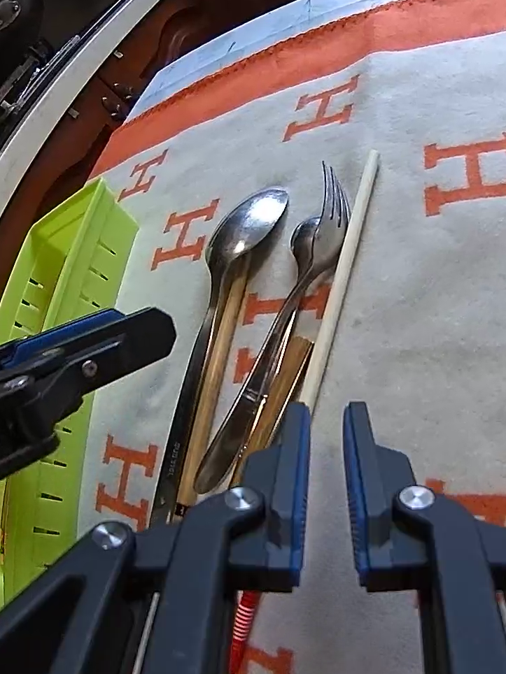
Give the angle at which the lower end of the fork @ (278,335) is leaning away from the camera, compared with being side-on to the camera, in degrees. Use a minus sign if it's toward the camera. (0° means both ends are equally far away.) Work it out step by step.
Ends: lower (204,495); upper (356,177)
Axis, upper to lower (right, down, forward): x=-0.44, y=0.89, z=-0.14
Result: -12
